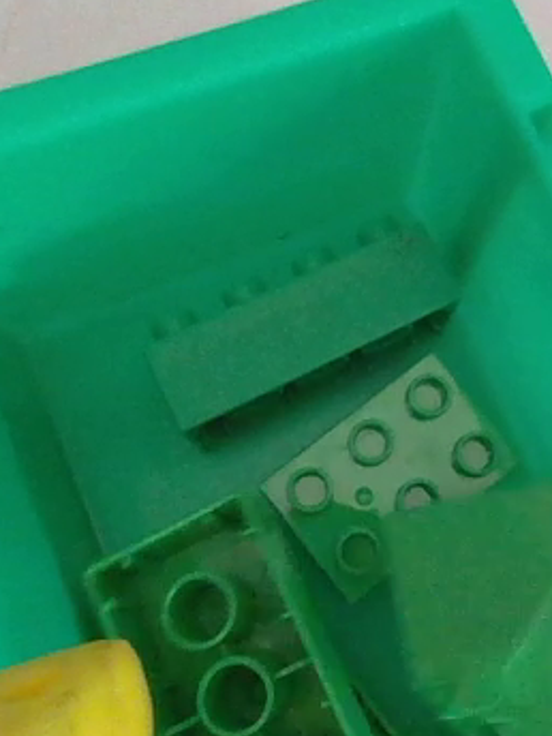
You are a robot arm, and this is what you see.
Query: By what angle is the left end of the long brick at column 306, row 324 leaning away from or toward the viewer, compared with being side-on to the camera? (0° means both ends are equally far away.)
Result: toward the viewer by 6 degrees
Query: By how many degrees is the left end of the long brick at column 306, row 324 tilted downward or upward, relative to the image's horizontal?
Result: downward by 27 degrees
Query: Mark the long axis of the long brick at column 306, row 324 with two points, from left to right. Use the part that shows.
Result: column 164, row 396 and column 443, row 255
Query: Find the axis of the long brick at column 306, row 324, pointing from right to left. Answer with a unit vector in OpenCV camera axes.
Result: (-0.89, 0.46, -0.05)
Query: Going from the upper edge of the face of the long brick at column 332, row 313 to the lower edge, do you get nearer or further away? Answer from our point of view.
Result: nearer
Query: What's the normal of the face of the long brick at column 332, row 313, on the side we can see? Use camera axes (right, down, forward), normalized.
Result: (-0.05, -0.27, -0.96)
